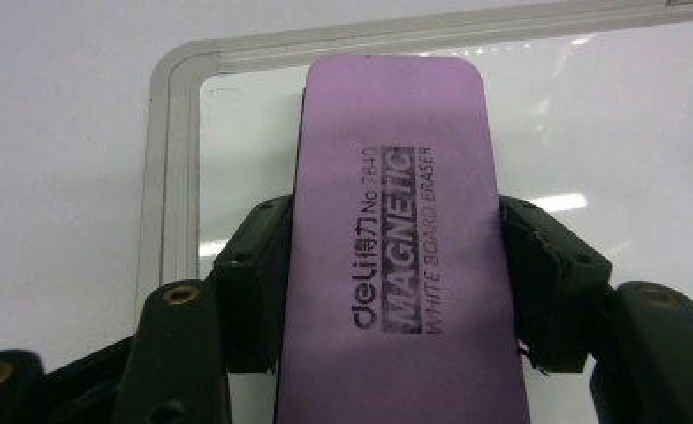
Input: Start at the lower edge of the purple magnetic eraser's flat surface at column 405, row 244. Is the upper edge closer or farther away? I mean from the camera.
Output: Farther away.
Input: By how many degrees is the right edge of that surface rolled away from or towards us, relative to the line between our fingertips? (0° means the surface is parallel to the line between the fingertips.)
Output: 2° away from us.
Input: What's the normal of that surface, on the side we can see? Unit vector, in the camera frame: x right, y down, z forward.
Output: x=0.00, y=-0.33, z=-0.94
